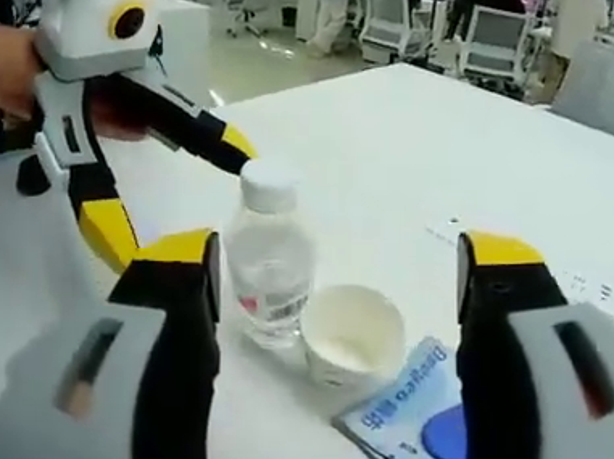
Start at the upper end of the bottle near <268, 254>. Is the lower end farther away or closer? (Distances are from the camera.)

farther away

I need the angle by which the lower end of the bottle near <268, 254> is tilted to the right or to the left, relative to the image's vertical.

3 degrees right

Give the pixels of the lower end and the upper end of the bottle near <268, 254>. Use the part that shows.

<275, 347> and <265, 160>

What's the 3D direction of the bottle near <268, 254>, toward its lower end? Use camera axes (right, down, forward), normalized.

(-0.03, 0.82, 0.57)

